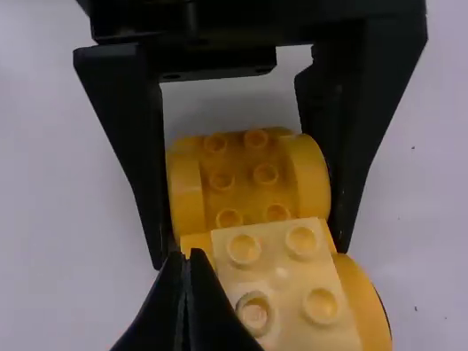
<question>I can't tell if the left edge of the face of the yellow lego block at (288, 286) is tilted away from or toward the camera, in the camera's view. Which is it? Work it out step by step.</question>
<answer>Normal (right, down, forward): [0.10, -0.49, -0.86]
Result: Toward the camera</answer>
